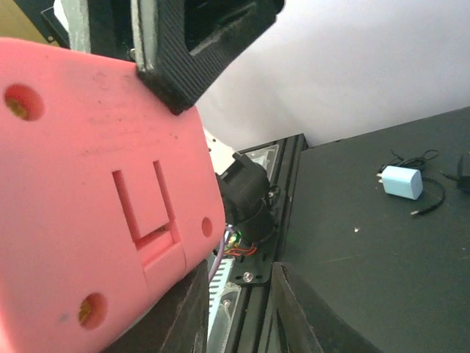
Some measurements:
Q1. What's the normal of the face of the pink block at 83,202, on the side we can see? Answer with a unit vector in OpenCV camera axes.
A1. x=0.87, y=-0.12, z=-0.47

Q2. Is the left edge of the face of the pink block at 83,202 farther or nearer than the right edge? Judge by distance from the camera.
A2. nearer

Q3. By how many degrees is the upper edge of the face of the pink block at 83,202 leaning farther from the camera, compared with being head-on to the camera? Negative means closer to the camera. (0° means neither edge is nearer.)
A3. 4

